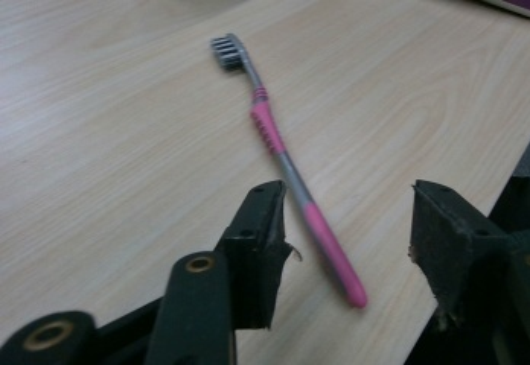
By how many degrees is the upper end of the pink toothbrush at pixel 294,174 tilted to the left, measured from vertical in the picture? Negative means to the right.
25

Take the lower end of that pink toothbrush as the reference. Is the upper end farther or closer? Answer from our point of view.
farther

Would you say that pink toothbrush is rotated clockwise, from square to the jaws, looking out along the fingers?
no

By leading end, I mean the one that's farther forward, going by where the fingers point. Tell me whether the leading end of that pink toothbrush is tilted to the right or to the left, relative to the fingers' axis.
left

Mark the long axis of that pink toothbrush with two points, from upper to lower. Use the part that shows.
227,33 and 358,309

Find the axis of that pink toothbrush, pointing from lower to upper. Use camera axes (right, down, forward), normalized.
(-0.32, -0.78, 0.55)

